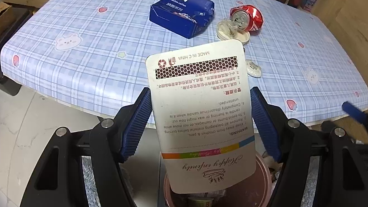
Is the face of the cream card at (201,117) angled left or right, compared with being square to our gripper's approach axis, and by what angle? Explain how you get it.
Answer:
Normal (right, down, forward): [-0.16, 0.12, -0.98]
Fingers: [0.07, -0.57, 0.82]
Result: Left by 6 degrees.
